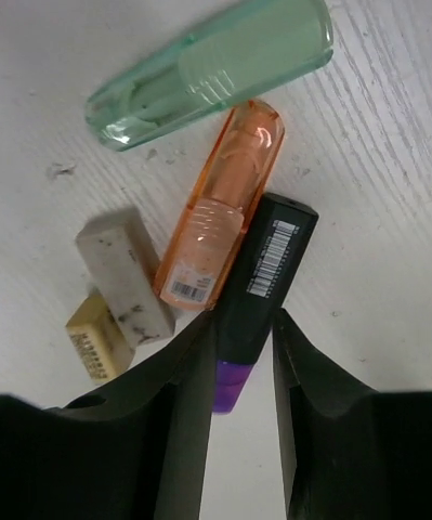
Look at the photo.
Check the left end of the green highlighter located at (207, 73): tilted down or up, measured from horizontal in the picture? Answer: down
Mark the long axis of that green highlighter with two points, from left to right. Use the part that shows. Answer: (90, 128) and (330, 17)
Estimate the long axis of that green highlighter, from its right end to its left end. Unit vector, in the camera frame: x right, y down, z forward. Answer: (-0.90, 0.34, 0.26)
